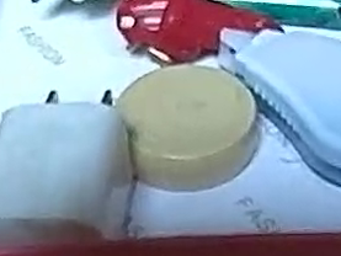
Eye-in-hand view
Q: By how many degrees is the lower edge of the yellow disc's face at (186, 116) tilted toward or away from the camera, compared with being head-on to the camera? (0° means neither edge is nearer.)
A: Toward the camera by 42 degrees.
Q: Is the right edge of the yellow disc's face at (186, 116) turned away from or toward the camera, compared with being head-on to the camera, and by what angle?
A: Toward the camera by 3 degrees.
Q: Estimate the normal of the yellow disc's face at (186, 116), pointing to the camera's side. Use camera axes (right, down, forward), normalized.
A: (-0.05, -0.66, -0.75)
